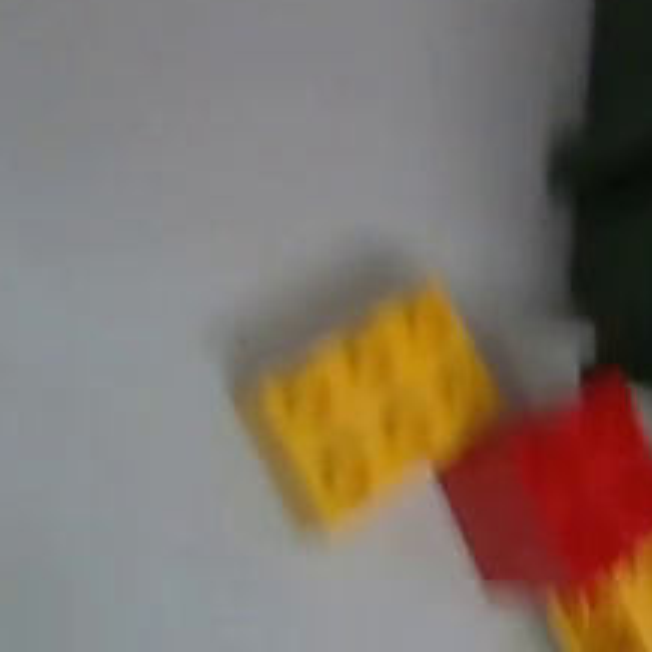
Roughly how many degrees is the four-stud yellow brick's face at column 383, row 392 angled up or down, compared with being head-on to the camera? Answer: 7° up
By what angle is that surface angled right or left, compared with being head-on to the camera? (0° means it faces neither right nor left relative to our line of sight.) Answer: 22° right
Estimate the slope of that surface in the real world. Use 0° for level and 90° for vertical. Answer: 2°
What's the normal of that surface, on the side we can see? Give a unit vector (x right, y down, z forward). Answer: [0.33, -0.16, -0.93]
